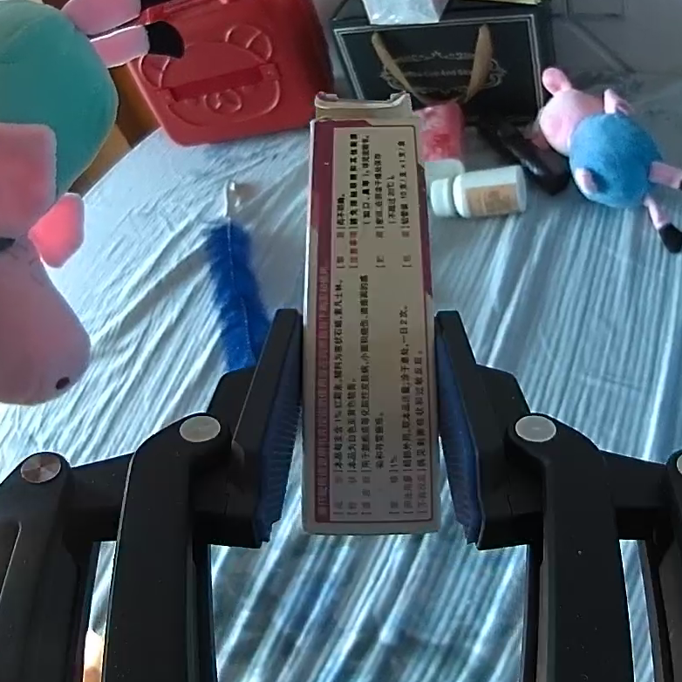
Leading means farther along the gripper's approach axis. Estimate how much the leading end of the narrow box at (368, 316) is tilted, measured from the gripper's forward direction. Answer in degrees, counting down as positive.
-44
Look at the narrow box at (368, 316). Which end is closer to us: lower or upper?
lower
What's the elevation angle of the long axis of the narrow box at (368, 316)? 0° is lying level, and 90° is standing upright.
15 deg
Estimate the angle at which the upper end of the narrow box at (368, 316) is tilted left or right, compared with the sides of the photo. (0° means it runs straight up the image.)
1 deg left
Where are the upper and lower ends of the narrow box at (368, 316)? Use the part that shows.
(364, 96) and (372, 535)
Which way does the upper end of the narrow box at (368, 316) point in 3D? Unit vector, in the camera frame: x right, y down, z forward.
(0.00, -0.97, 0.25)
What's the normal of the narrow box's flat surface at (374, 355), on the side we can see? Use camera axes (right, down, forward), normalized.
(-0.03, -0.25, -0.97)
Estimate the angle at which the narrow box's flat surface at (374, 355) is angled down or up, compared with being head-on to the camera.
13 deg up
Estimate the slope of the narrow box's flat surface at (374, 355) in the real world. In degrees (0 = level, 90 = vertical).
23 deg
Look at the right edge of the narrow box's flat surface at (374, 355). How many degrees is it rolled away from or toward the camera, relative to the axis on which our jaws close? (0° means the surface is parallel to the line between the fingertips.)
1 deg away
